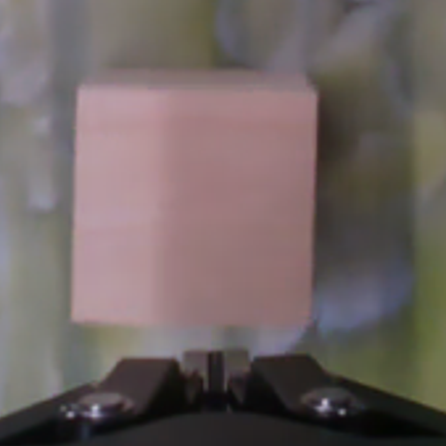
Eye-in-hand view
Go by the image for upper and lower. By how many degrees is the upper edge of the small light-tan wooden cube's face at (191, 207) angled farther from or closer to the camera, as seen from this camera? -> closer by 11°
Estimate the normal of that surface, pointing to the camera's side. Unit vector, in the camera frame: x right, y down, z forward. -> x=0.01, y=0.21, z=-0.98
